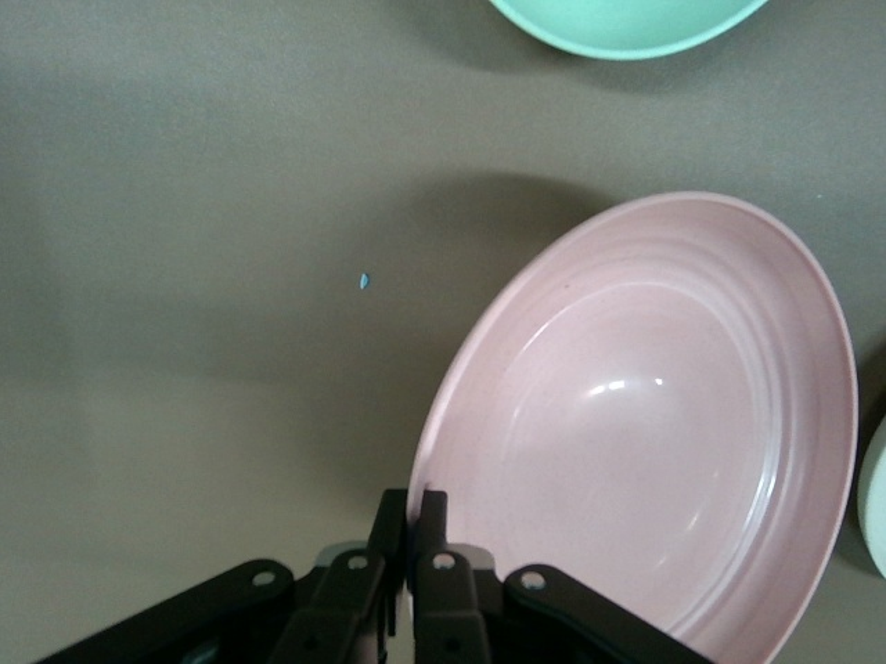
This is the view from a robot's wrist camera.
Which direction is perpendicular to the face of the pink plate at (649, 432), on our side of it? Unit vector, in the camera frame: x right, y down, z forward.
[0.17, 0.13, -0.98]
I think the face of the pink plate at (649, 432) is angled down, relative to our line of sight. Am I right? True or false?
True
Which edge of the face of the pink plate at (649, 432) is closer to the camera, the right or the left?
Left
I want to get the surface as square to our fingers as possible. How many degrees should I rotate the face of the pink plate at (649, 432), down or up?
Turn it 4° up
